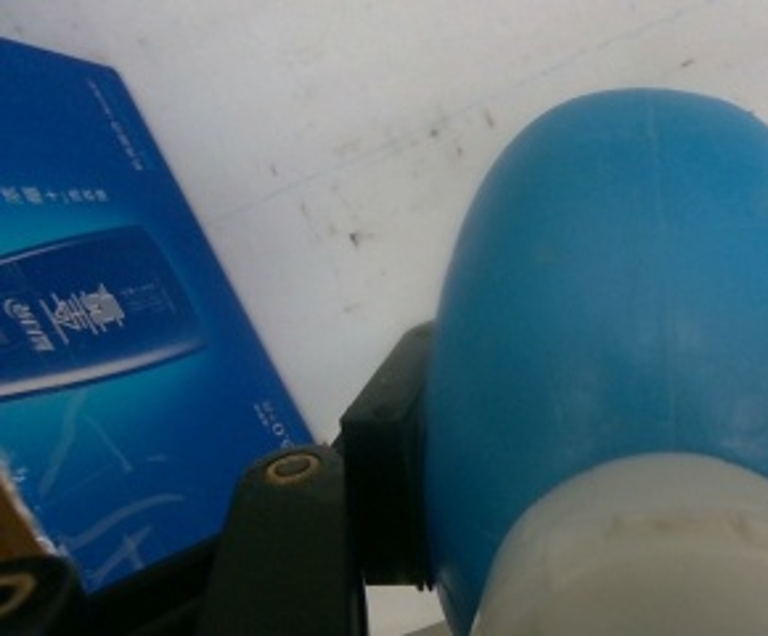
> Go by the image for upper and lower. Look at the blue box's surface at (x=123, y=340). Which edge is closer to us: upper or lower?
lower
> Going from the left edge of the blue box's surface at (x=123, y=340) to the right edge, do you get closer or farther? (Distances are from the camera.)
farther
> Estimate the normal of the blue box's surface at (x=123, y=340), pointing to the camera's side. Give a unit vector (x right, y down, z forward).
x=0.87, y=-0.36, z=-0.35
